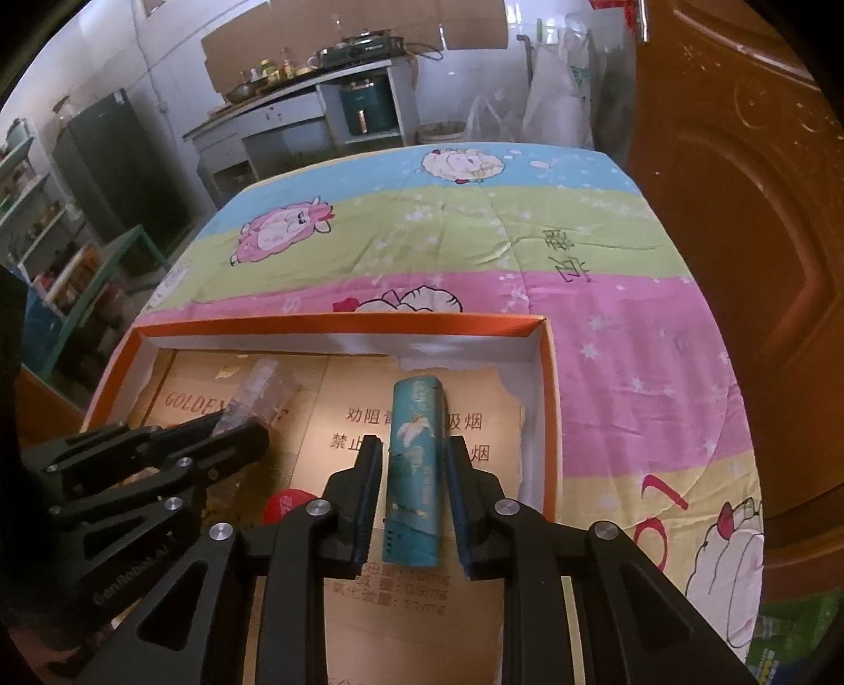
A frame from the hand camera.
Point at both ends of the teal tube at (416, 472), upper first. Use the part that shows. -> (421, 375) and (411, 567)
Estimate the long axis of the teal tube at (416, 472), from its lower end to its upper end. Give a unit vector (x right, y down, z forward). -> [0.04, -0.78, 0.62]
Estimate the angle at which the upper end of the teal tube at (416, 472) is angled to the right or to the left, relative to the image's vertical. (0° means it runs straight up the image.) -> Right by 3°.
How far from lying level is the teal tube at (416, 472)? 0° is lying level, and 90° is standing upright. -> 1°.
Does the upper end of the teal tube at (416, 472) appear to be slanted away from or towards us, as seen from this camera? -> Away.
